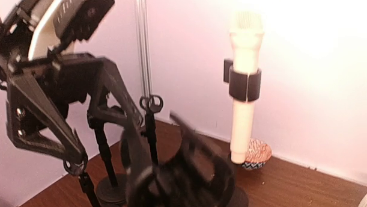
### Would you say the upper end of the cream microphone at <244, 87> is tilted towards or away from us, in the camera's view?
towards us

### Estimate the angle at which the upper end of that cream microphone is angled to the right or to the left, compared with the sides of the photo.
2° to the right

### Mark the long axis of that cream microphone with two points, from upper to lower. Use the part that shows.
<244, 11> and <238, 163>

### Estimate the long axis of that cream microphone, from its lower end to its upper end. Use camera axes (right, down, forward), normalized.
(-0.07, -0.92, -0.38)

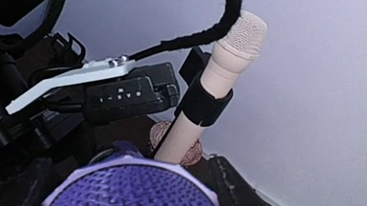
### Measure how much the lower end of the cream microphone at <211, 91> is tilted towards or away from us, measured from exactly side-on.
31° away from us

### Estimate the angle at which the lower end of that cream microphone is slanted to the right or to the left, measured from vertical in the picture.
33° to the left

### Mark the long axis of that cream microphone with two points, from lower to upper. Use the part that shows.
<162, 163> and <256, 15>

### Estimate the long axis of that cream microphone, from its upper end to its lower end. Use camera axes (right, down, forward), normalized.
(-0.43, 0.71, 0.55)

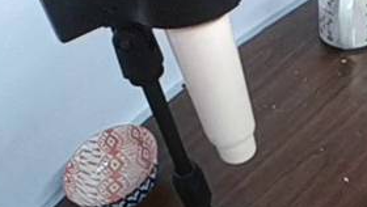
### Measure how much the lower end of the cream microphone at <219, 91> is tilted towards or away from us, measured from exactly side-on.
39° away from us

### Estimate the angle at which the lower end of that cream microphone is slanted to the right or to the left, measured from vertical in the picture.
18° to the right

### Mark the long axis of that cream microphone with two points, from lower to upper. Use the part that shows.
<242, 162> and <196, 20>

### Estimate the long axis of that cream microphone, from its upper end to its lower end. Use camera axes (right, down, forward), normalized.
(0.31, 0.73, 0.61)

